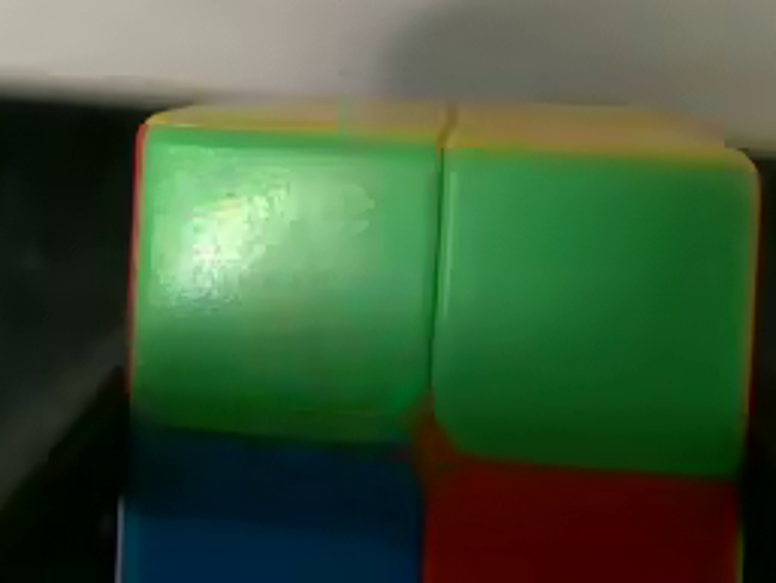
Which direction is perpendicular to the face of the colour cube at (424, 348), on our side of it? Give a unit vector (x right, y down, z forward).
x=-0.12, y=0.19, z=-0.98
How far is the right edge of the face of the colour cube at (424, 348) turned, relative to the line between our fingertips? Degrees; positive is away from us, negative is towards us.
-4
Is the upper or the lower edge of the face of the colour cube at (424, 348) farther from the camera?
lower
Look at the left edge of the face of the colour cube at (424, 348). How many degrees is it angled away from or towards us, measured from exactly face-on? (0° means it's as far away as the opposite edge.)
5° away
